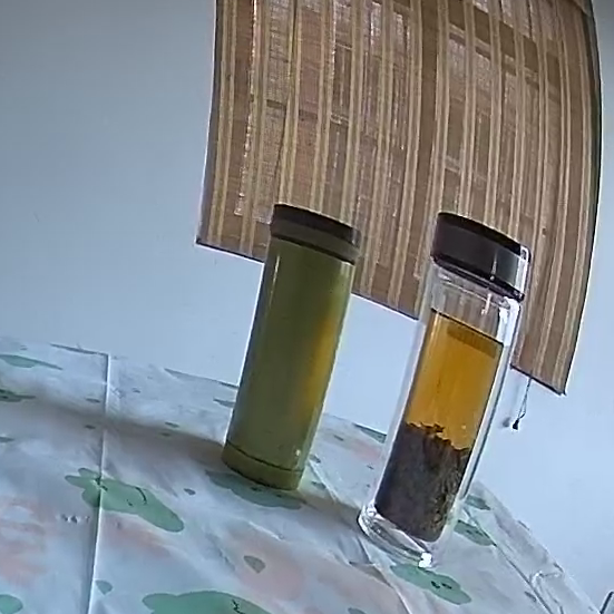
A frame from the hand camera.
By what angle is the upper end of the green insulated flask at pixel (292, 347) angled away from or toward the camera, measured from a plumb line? Away by 2°.
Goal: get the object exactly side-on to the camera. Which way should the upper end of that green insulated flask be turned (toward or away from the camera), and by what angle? Turn it away from the camera by 5°.
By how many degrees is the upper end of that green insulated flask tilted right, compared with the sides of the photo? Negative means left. 11
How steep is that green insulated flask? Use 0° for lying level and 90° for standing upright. 88°.
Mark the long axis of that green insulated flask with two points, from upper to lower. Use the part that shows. (314, 212) and (260, 482)
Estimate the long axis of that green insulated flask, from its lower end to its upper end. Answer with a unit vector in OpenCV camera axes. (0.25, -0.97, -0.02)
